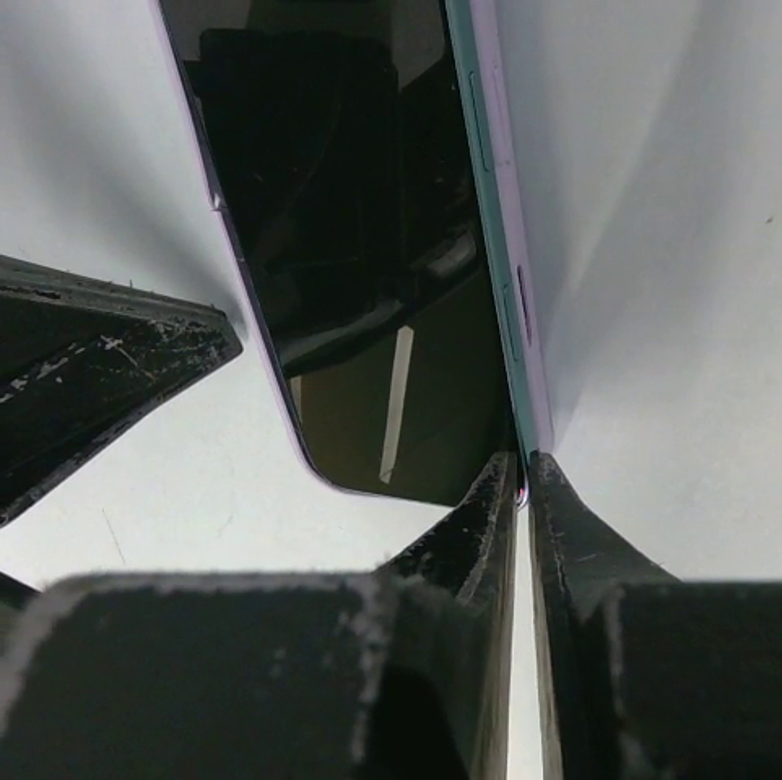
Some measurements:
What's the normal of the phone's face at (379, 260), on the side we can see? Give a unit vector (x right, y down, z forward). [-0.44, 0.47, -0.77]
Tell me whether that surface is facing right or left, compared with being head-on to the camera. left
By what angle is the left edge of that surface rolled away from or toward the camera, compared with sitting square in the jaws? away by 16°
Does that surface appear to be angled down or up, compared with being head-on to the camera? down
